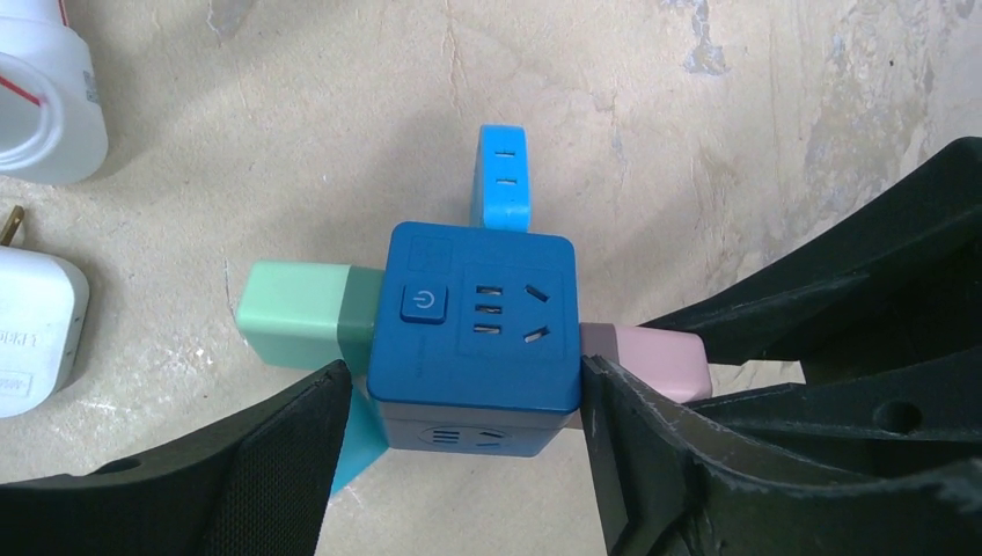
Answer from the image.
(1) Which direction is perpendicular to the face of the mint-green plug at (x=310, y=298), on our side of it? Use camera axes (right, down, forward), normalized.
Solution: (0.03, -0.45, -0.89)
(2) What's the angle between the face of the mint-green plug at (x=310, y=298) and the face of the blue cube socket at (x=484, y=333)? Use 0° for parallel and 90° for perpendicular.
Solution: 6°
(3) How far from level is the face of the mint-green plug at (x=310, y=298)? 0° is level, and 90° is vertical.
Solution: 34°
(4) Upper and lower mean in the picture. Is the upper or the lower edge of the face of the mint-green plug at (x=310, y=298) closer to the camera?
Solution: the lower edge
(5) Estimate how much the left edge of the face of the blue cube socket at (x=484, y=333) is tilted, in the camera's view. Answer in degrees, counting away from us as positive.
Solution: -7
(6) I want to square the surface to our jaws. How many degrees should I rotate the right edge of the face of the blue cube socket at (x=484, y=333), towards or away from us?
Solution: turn it 7° towards us
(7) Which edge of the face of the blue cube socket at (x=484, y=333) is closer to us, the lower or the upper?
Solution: the lower edge
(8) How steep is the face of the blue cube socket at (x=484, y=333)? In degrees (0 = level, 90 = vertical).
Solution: 33°
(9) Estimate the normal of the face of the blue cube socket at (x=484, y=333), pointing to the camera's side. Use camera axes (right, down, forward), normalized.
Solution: (0.12, -0.48, -0.87)
